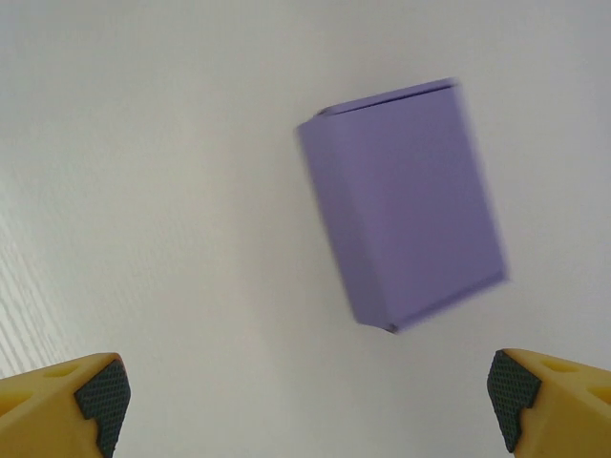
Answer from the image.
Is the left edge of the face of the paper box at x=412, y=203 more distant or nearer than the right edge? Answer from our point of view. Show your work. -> Normal (right, down, forward): (0.29, 0.00, -0.96)
Result: nearer
